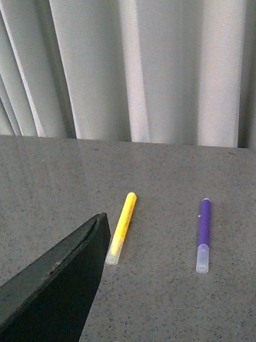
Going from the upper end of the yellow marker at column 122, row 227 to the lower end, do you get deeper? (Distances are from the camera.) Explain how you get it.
Ends: lower column 110, row 264; upper column 133, row 192
Axis, upper to lower (right, down, forward): (-0.22, 0.59, -0.78)
Result: no

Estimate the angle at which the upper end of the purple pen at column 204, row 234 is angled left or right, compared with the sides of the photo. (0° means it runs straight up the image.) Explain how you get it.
Ends: upper column 206, row 198; lower column 201, row 273
Result: 3° right

